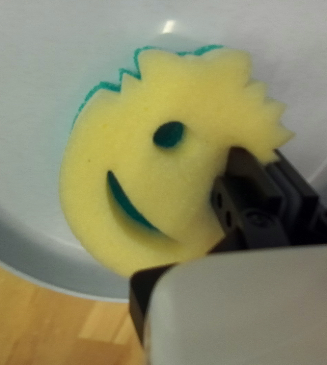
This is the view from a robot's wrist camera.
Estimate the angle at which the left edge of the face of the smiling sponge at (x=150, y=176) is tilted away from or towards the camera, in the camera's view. towards by 10 degrees
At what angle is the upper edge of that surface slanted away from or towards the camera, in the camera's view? towards by 23 degrees
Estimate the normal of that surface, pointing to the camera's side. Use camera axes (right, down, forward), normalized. x=0.19, y=0.39, z=-0.90
